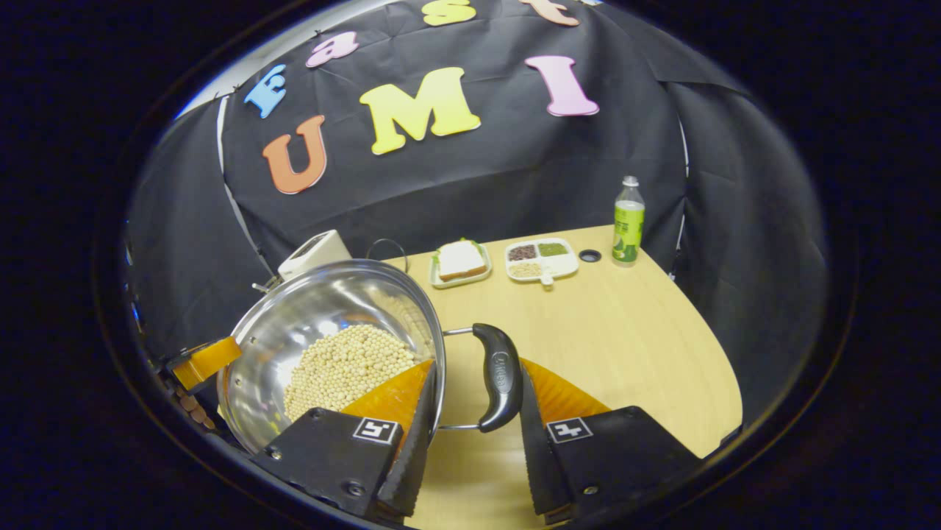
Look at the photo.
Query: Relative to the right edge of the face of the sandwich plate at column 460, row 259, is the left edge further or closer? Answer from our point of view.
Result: Further.
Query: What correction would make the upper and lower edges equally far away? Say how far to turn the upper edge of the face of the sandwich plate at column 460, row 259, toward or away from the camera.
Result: Turn it toward the camera by 54 deg.
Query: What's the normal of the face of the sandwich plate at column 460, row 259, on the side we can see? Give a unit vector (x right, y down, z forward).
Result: (-0.20, -0.78, -0.60)
